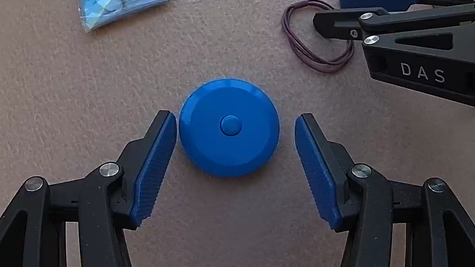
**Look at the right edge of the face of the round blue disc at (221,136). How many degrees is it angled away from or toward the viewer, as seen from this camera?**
away from the viewer by 3 degrees

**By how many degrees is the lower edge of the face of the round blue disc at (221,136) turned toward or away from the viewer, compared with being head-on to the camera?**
toward the viewer by 1 degree

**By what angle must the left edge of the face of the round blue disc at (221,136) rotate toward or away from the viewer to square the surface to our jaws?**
turn it away from the viewer by 5 degrees

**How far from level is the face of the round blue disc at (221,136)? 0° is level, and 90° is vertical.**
7 degrees

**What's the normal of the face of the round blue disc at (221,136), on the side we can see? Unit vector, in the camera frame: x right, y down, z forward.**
[0.11, -0.04, -0.99]

